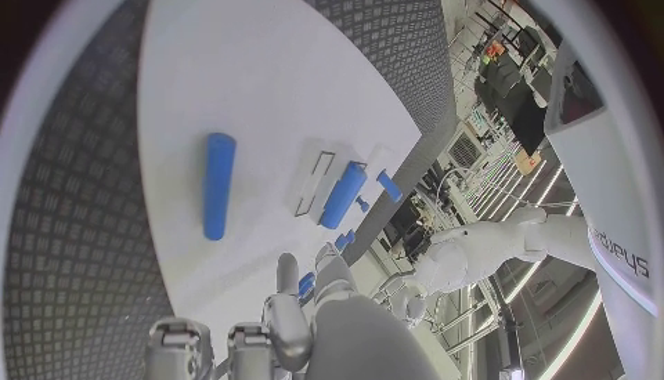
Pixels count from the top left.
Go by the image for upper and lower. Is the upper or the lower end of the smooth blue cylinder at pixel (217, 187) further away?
the lower end
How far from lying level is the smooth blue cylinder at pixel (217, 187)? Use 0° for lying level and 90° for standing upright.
5 degrees
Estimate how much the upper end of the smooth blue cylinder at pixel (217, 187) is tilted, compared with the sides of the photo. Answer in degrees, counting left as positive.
-6
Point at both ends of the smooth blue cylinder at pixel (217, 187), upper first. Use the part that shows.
(224, 134) and (213, 239)
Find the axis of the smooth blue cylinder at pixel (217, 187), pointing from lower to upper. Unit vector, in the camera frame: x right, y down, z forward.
x=0.46, y=-0.83, z=-0.31
